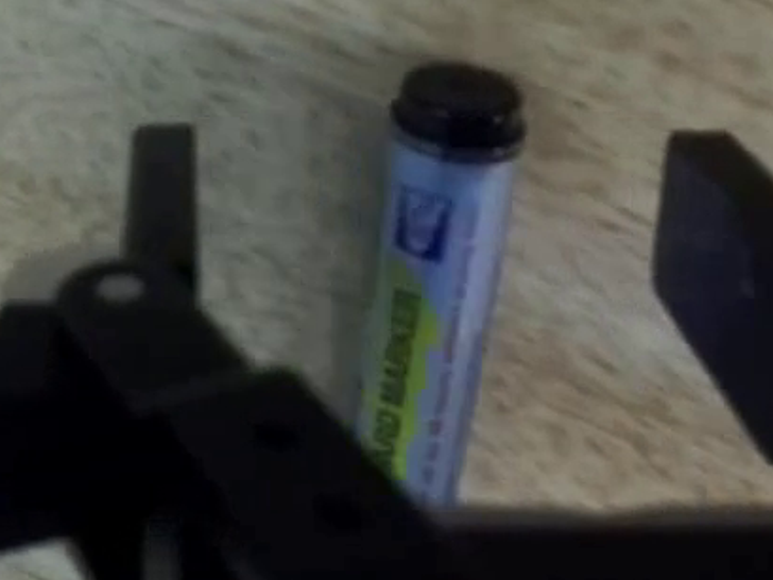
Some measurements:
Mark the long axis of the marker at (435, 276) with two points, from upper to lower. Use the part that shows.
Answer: (466, 64) and (403, 498)
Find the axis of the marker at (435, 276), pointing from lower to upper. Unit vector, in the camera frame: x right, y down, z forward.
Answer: (0.12, -0.83, -0.55)
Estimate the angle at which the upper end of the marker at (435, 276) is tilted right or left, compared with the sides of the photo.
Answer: Right by 8°
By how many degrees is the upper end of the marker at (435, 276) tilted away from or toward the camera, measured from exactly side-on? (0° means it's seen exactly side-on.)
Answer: Toward by 34°
